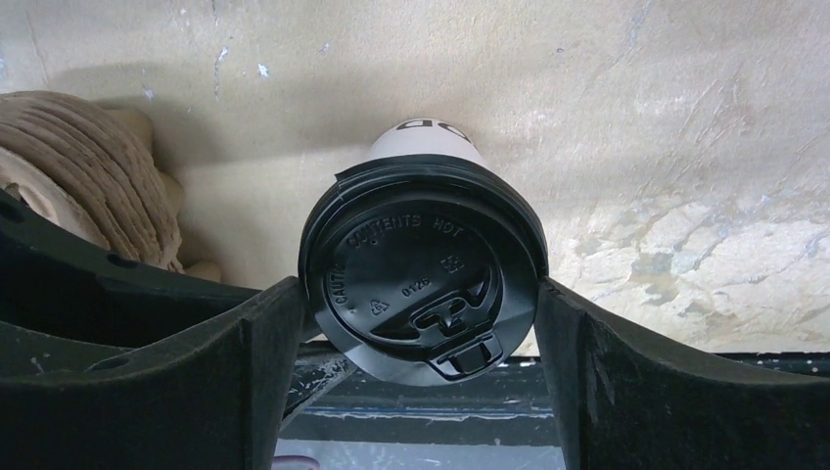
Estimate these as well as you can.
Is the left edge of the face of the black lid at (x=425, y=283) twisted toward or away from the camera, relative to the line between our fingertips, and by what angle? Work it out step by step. Normal (right, down, forward): [-0.03, 0.42, -0.91]
Line between the fingertips: [1.00, 0.00, -0.02]
Result: 1 degree away
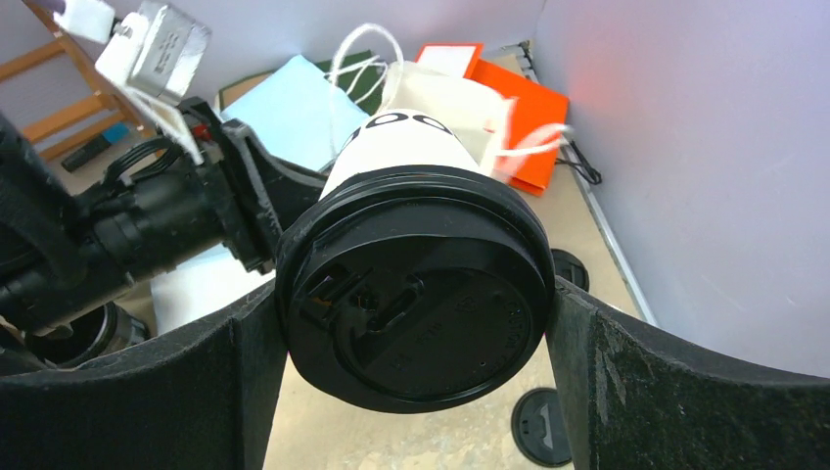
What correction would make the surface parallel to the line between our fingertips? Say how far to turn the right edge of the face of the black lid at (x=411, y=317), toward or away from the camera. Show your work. Normal (right, down, forward): [0.09, 0.52, -0.85]
Line between the fingertips: [1.00, 0.00, -0.02]
Result: turn it 6 degrees toward the camera
